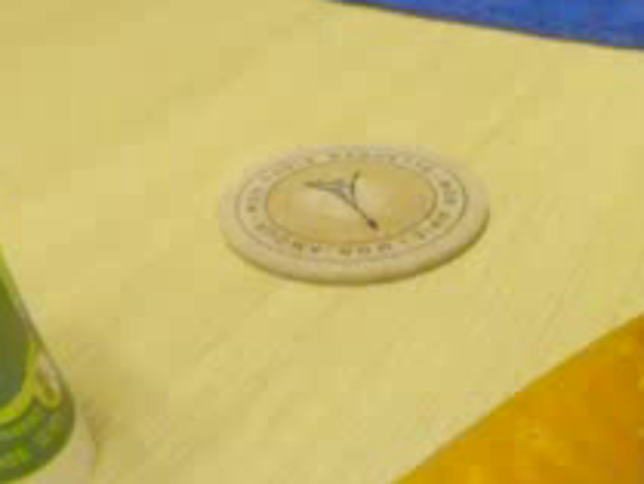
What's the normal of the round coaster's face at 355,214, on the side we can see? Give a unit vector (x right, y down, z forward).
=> (-0.12, -0.80, -0.58)
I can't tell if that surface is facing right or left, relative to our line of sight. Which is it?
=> left
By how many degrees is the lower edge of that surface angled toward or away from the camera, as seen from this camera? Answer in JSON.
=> {"direction": "toward", "degrees": 56}
